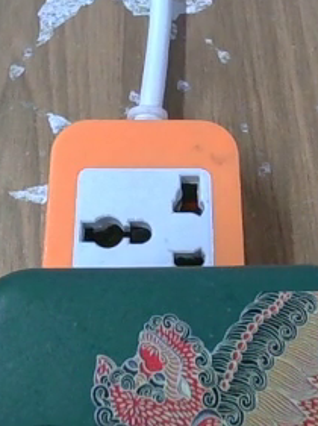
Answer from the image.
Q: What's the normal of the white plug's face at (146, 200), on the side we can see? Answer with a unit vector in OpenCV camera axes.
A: [-0.01, -0.28, -0.96]
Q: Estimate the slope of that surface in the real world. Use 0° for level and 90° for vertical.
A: 3°
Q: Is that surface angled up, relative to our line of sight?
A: yes
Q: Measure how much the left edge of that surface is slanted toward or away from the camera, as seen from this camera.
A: away from the camera by 2°
